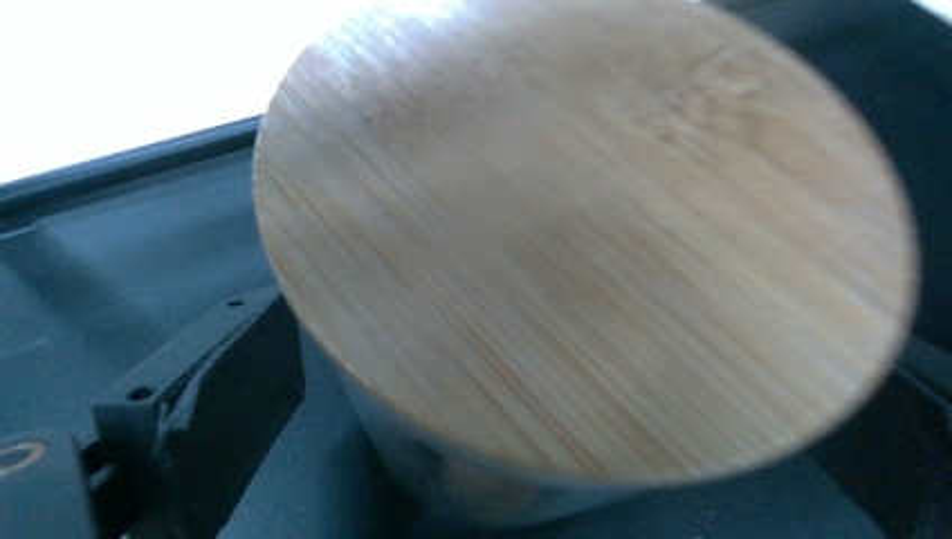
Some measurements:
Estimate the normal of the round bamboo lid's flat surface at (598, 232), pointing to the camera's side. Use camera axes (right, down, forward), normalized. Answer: [0.05, -0.50, -0.87]
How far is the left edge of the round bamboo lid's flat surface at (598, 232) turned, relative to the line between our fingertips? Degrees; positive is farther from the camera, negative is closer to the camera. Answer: -3
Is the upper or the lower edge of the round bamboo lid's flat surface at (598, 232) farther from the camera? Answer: upper
